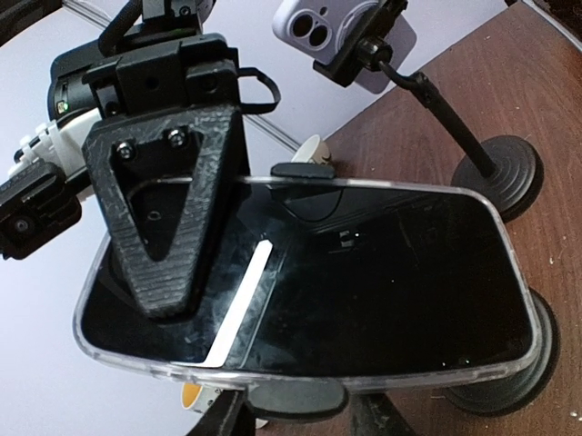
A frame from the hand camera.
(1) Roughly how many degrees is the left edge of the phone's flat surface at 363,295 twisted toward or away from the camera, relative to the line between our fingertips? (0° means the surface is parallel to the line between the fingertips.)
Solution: 2 deg toward.
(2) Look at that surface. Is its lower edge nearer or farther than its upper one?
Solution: Nearer.
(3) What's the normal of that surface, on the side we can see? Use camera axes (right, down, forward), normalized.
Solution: x=0.00, y=-0.64, z=-0.77
